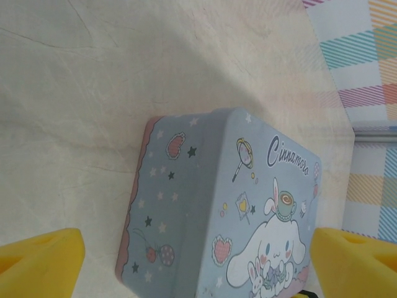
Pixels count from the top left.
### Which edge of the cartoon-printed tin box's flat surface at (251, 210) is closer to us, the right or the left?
The left edge

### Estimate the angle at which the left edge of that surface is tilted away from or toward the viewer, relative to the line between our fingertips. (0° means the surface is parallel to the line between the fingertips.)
46 degrees toward the viewer

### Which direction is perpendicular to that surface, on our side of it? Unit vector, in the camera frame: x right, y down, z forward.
[0.73, 0.05, -0.68]

